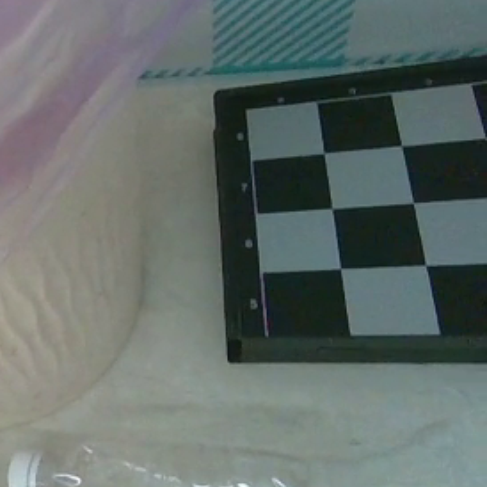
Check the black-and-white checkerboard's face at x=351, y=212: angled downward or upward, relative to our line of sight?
Up
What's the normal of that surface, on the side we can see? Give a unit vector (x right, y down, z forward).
[0.01, -0.50, -0.87]
